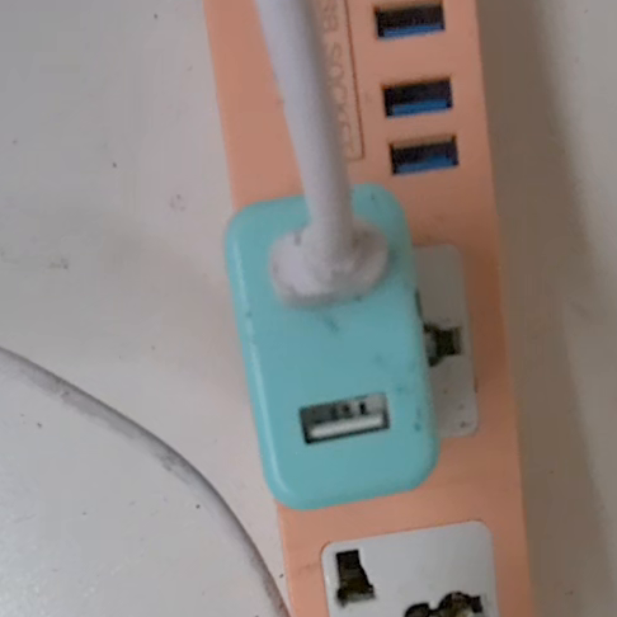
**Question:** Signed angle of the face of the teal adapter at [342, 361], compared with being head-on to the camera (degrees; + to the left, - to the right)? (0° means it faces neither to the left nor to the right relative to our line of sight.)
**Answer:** -3

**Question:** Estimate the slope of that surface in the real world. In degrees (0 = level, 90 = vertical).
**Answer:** 3°

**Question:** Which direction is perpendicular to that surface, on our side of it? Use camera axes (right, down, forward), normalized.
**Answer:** [0.01, -0.03, -1.00]

